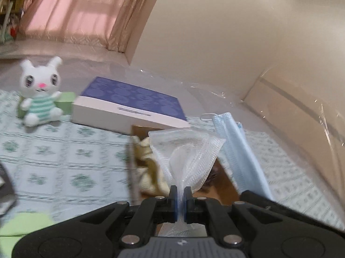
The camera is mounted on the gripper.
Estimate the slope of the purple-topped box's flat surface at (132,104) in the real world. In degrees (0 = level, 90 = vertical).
0 degrees
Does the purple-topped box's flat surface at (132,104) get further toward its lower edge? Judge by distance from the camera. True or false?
False
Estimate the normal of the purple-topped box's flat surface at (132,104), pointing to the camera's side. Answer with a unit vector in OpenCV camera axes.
x=0.36, y=-0.81, z=-0.46
